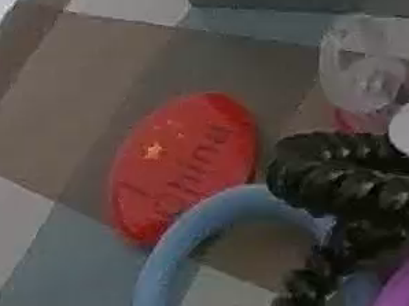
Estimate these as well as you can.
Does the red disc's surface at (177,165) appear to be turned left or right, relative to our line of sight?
left
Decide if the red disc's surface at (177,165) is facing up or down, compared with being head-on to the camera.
up
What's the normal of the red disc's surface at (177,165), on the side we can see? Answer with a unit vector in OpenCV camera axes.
[-0.51, -0.52, -0.68]
